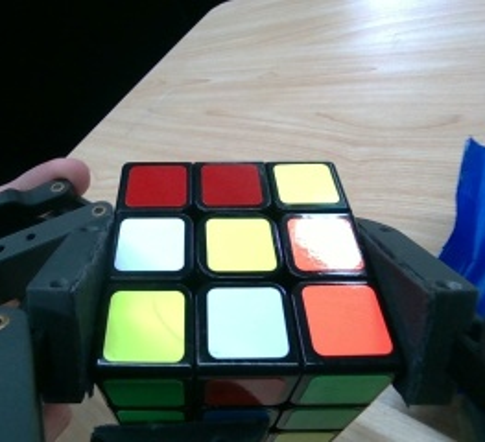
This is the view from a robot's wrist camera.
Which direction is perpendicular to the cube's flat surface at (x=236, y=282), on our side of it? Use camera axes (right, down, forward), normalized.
[0.07, -0.64, -0.77]
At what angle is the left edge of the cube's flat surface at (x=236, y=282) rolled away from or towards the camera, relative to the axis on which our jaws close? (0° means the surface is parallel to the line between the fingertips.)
1° away
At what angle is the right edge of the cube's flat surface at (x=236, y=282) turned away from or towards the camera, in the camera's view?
5° away
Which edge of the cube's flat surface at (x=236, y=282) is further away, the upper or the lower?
upper
